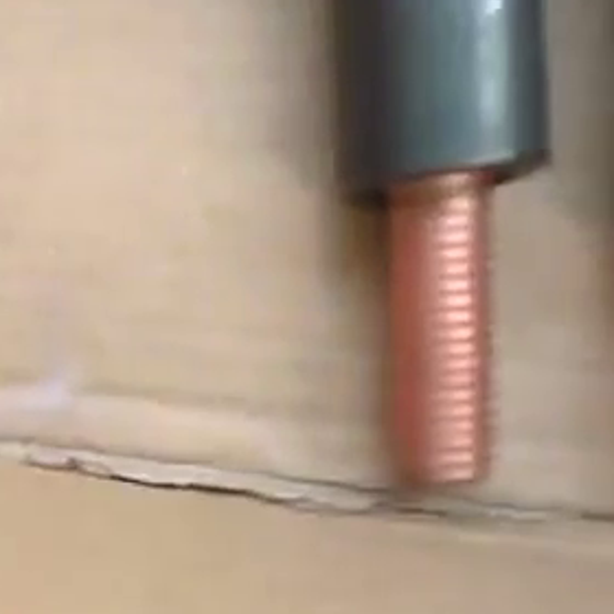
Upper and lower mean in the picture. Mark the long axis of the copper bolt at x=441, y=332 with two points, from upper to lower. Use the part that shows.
x=443, y=173 and x=439, y=486
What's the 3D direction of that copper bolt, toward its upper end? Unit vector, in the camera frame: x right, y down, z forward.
x=-0.04, y=-1.00, z=0.01
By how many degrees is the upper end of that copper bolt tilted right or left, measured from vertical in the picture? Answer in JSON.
{"direction": "right", "degrees": 1}
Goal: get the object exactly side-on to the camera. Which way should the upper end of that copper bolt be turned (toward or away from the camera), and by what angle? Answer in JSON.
{"turn": "away", "degrees": 1}
